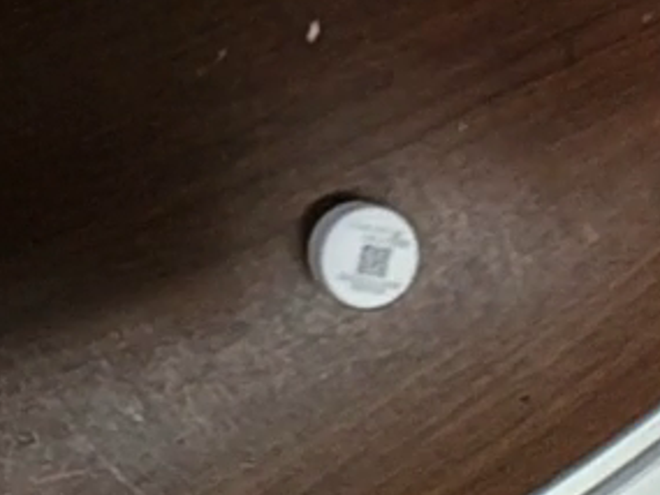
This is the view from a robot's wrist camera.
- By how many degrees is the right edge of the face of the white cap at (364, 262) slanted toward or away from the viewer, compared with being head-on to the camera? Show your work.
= Normal (right, down, forward): (0.26, 0.14, -0.96)
Result: Away by 18 degrees
